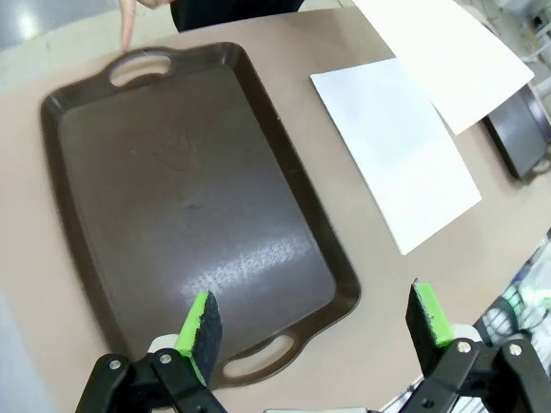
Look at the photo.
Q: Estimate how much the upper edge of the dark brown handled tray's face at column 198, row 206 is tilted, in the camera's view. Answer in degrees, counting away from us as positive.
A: 15
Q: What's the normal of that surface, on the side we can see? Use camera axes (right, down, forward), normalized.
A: x=0.28, y=-0.27, z=-0.92
